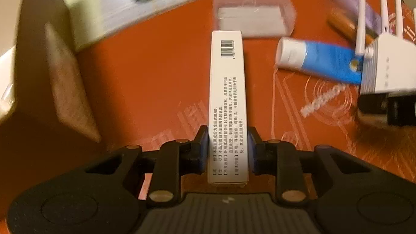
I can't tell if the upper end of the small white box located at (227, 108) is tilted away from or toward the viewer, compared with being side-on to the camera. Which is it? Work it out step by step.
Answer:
Ends: upper (227, 31); lower (228, 184)
Axis, lower to upper (right, down, forward): (0.03, -0.93, 0.37)
Result: Away from the viewer
